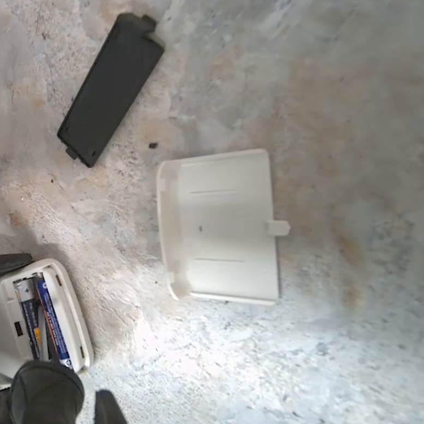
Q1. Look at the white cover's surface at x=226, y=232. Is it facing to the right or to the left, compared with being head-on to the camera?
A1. Left

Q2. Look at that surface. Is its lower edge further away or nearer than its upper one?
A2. Further away

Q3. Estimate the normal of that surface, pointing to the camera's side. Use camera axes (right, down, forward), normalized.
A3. (-0.26, 0.16, -0.95)

